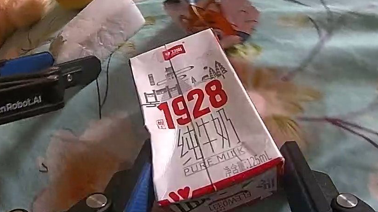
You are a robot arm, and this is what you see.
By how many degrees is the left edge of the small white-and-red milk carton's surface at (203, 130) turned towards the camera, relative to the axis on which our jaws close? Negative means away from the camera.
-11
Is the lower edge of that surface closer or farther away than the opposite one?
closer
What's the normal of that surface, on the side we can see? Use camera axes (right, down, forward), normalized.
[-0.26, -0.62, -0.74]
